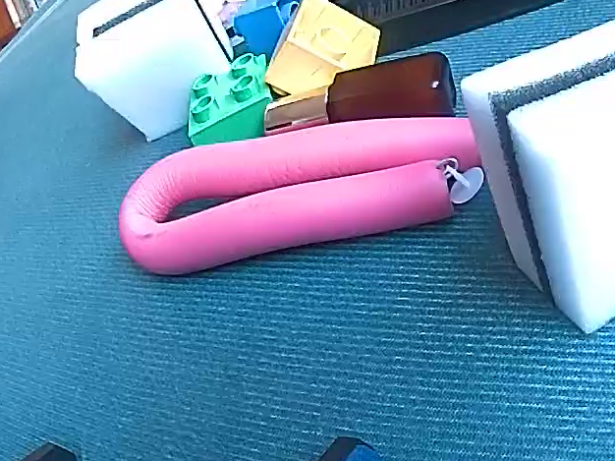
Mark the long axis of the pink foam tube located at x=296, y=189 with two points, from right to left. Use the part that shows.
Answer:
x=479, y=161 and x=118, y=225
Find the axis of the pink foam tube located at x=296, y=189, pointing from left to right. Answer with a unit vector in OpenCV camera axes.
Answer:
(0.90, -0.12, -0.41)
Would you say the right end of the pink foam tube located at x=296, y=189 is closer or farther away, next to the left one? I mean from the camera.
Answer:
closer
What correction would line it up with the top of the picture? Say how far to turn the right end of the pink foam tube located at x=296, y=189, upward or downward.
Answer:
turn it 10 deg down
